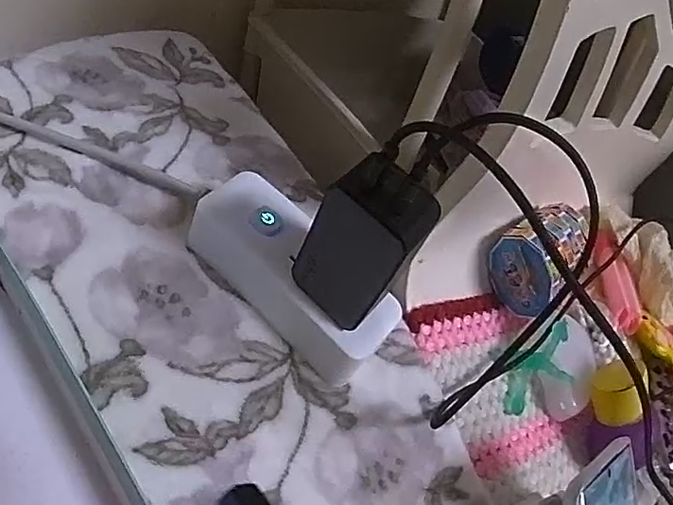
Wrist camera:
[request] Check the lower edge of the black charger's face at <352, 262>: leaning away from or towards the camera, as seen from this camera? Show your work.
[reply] Normal (right, down, forward): x=-0.52, y=0.50, z=-0.69
Result: Away.
